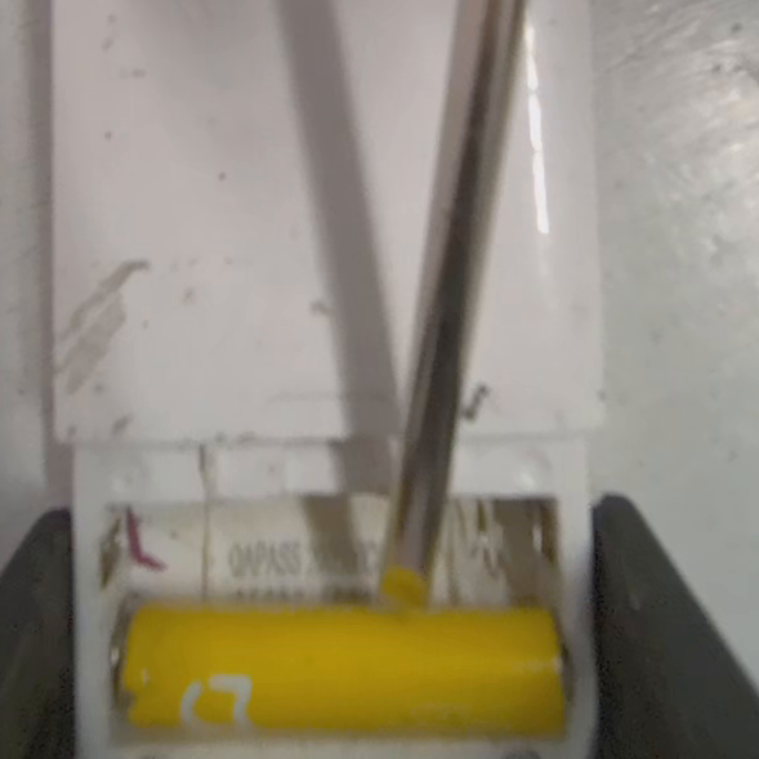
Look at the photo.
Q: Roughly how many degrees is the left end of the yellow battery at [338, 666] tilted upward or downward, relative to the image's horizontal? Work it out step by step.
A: Ends: left [116, 666]; right [565, 665]
Result: 0°
